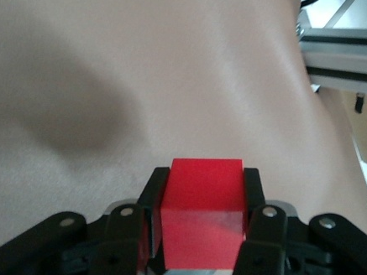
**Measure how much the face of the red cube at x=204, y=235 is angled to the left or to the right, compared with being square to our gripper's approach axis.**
0°.

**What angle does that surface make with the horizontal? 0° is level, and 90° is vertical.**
41°.

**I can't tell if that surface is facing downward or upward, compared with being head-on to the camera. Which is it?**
Downward.

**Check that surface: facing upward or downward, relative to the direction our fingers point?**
Downward.

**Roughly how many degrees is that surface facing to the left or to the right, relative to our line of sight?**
To the left by 4°.

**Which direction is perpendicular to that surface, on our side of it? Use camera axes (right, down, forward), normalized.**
x=-0.11, y=0.48, z=-0.87

